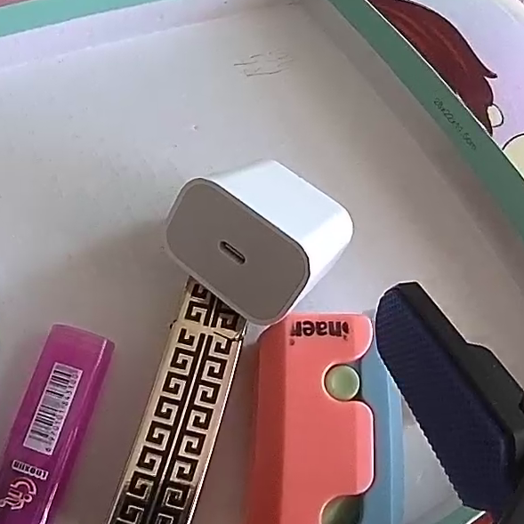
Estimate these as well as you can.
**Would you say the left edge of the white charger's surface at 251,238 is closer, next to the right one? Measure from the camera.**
No.

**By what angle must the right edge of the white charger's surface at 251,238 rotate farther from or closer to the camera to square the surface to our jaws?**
Turn it farther from the camera by 36°.

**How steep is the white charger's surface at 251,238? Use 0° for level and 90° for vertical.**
57°.

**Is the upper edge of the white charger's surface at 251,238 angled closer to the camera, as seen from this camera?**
Yes.

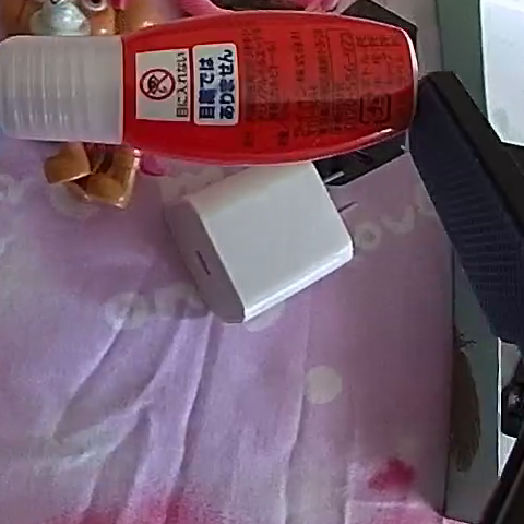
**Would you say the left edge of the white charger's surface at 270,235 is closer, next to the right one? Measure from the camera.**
Yes.

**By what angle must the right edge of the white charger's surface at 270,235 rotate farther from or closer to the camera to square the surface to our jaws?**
Turn it closer to the camera by 21°.

